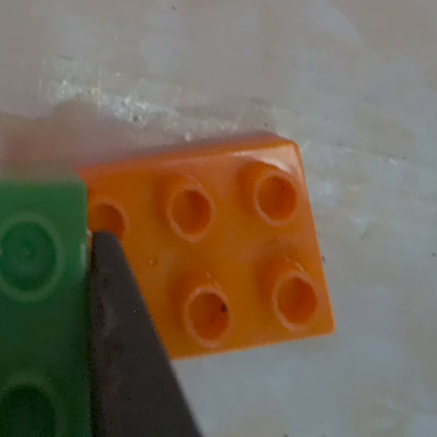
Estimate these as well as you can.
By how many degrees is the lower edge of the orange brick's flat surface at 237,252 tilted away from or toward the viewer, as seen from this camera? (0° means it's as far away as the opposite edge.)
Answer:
Away by 12 degrees.
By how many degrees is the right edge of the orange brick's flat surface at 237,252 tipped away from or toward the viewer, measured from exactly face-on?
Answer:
Away by 20 degrees.
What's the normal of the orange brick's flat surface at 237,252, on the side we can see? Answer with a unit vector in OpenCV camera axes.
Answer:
x=0.31, y=0.16, z=-0.94
